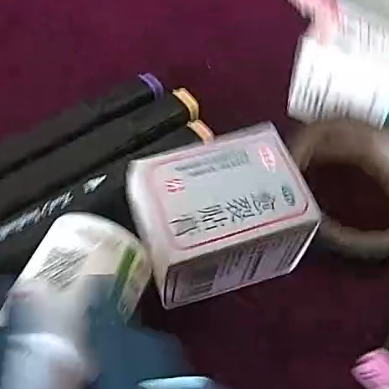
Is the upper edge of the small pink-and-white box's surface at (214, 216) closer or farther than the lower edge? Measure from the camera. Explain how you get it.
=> Normal (right, down, forward): [0.06, -0.50, -0.86]
Result: farther
